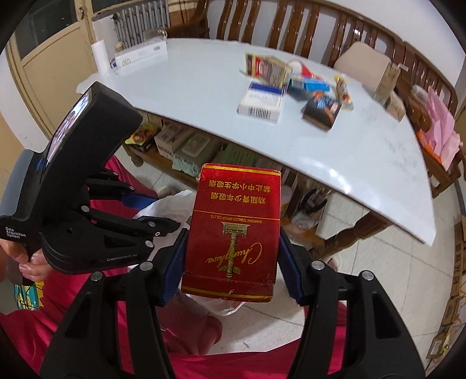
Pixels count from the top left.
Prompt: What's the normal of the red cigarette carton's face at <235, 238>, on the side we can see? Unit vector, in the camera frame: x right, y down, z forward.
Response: (-0.01, -0.39, -0.92)

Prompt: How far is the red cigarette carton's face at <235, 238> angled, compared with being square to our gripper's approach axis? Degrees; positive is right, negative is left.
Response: -1

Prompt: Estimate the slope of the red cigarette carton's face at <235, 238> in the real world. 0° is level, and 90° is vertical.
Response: 7°.

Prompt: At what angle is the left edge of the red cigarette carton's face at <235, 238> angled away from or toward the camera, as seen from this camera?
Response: 0°.

